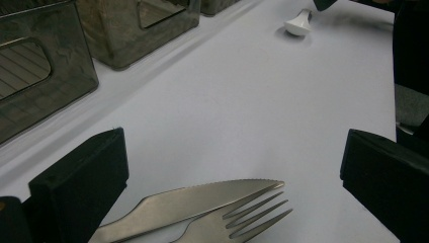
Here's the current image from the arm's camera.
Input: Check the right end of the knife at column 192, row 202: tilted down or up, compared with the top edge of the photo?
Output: Up
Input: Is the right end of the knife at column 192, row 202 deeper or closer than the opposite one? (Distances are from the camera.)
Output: Deeper
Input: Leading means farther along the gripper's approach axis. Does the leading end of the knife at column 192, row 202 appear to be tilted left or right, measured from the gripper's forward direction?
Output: Right
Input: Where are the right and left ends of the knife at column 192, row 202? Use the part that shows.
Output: column 280, row 175 and column 88, row 234
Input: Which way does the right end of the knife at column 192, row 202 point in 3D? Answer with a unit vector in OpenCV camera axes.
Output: x=0.93, y=-0.18, z=0.31
